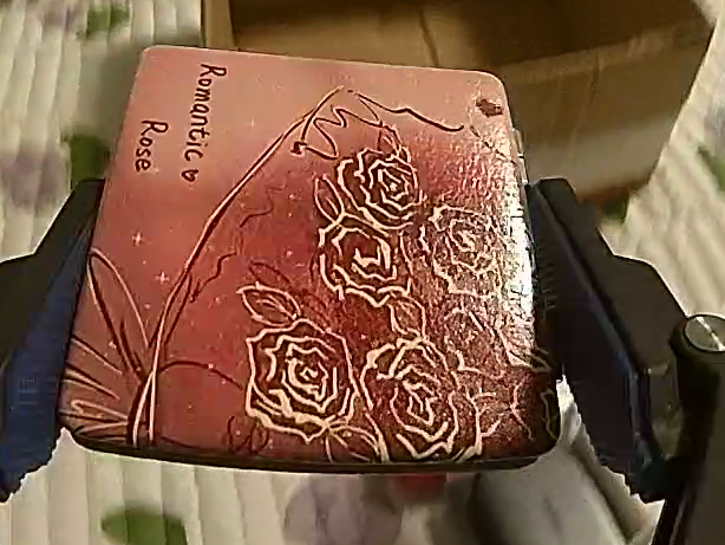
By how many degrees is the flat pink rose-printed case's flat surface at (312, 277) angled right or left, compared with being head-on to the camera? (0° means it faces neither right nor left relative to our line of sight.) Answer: 5 deg right
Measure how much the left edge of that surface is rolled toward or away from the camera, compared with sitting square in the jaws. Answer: 4 deg toward the camera
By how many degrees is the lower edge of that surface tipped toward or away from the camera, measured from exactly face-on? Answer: 25 deg toward the camera
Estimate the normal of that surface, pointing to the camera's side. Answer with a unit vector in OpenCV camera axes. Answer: x=0.13, y=-0.43, z=-0.89
